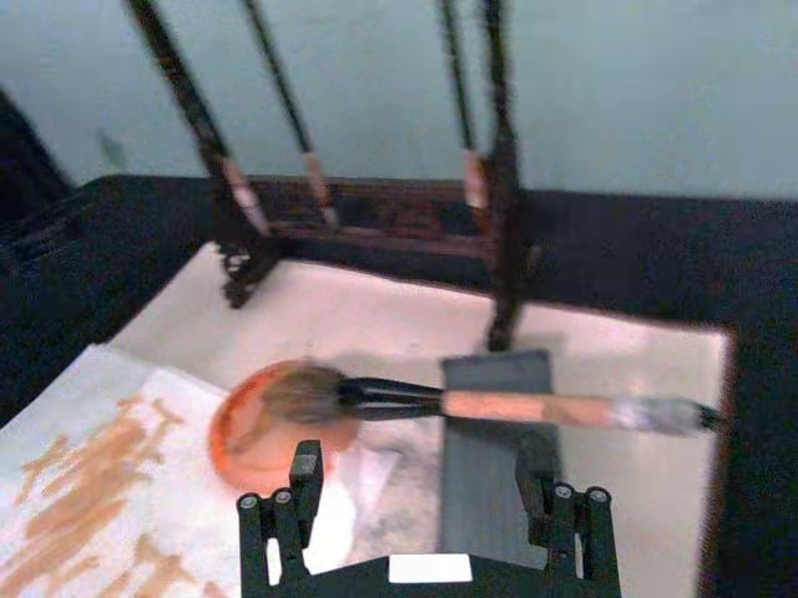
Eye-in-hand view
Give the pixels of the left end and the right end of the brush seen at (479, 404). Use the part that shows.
(271, 391) and (718, 419)

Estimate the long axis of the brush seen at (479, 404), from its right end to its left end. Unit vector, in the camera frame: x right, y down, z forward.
(-0.79, 0.07, 0.61)

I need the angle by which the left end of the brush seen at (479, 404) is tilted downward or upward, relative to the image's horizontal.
Upward by 4 deg.

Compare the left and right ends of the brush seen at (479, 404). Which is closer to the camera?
The right end.

